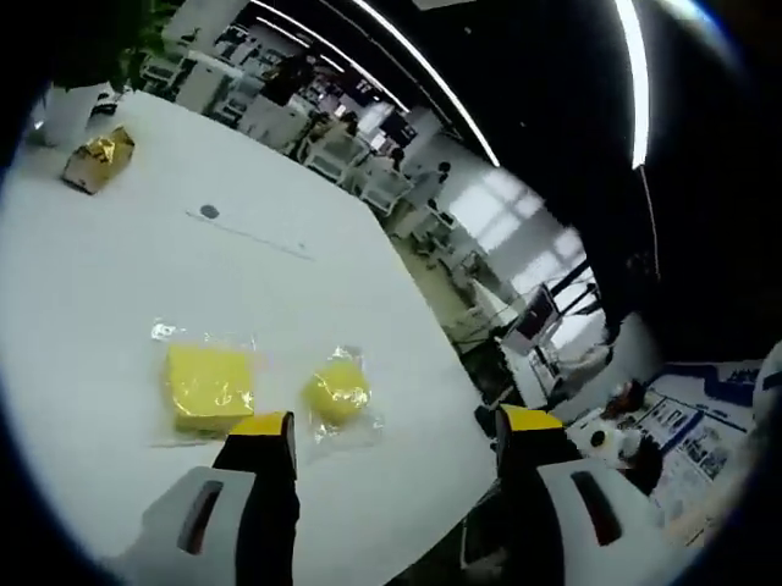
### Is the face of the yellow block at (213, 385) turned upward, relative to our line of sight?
Yes.

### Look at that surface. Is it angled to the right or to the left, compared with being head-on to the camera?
To the right.

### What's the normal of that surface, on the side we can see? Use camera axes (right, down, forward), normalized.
(0.67, -0.64, -0.39)

